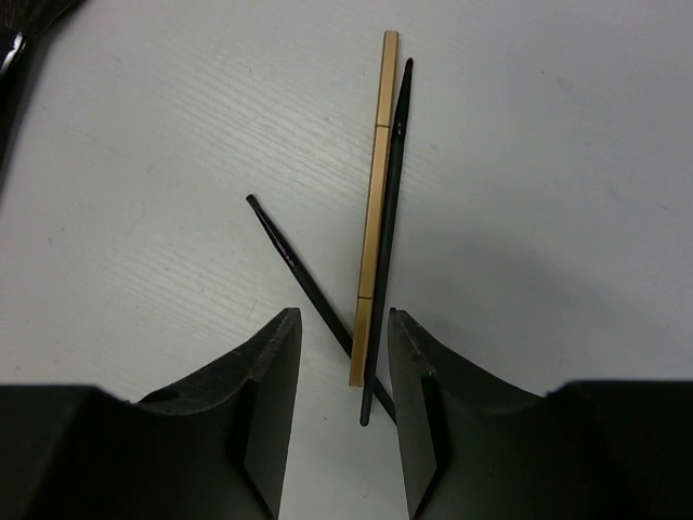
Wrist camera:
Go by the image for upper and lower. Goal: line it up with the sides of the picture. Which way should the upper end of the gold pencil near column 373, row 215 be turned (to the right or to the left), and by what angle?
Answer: turn it to the left by 6°
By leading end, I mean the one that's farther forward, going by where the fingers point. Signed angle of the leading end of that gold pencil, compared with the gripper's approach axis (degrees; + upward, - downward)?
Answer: 45
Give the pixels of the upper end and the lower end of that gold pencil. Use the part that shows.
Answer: column 392, row 31 and column 356, row 386
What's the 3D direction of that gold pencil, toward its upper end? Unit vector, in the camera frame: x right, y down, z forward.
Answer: [0.10, -0.99, -0.07]
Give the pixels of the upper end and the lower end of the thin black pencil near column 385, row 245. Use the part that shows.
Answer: column 407, row 58 and column 364, row 425
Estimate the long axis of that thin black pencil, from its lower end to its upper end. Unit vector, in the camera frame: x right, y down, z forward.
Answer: [0.11, -0.99, -0.10]
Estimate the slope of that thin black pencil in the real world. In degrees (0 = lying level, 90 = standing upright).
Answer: 0°
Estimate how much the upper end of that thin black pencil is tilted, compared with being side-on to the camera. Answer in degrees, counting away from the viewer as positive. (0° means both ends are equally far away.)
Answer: -4
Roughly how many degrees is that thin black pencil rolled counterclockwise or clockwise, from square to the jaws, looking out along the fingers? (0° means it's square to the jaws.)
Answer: clockwise by 9°
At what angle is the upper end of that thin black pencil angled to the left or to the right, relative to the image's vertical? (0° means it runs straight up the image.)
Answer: to the right by 7°
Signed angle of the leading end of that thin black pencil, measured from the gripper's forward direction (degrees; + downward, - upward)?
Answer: -47
